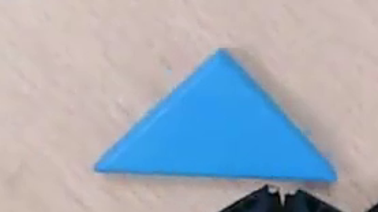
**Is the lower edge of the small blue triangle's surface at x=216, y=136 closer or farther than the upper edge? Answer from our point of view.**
Farther.

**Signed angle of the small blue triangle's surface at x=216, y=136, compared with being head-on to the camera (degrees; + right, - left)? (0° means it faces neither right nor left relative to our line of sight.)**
-6

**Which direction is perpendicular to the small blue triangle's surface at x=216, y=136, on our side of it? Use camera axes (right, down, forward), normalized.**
[-0.15, 0.22, -0.96]

